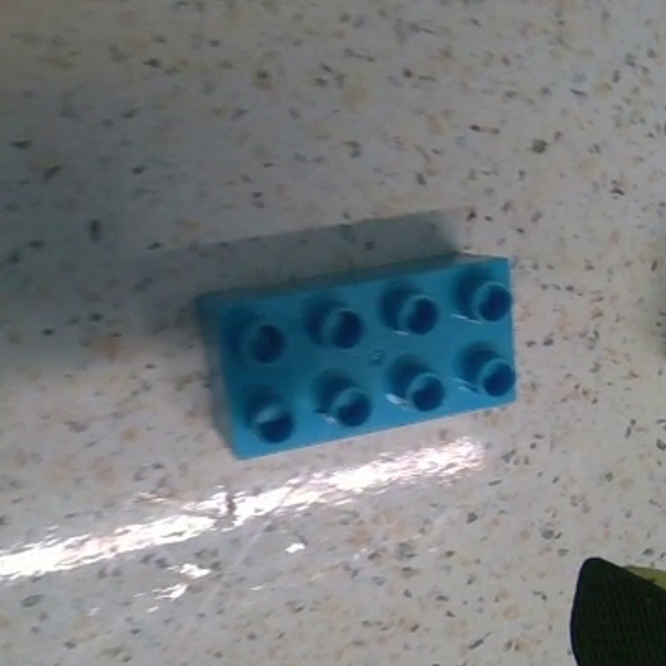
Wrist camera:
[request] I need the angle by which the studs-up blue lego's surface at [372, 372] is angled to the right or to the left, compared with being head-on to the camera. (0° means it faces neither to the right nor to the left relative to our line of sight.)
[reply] Right by 25 deg.
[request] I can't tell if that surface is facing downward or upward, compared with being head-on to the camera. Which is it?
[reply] Down.
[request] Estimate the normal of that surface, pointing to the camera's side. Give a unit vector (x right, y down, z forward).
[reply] [0.36, 0.16, -0.92]
